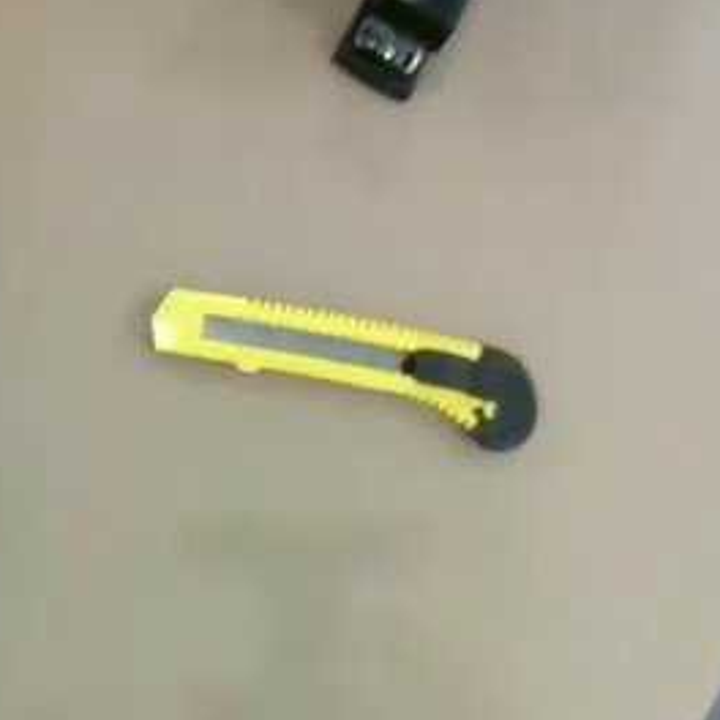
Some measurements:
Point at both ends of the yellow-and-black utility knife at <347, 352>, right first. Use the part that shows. <540, 400> and <152, 314>
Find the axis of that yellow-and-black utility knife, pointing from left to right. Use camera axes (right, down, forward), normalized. (0.96, 0.20, 0.22)
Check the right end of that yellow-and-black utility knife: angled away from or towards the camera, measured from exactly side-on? Away from the camera.
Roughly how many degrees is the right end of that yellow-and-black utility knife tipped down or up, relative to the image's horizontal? Down by 12°.
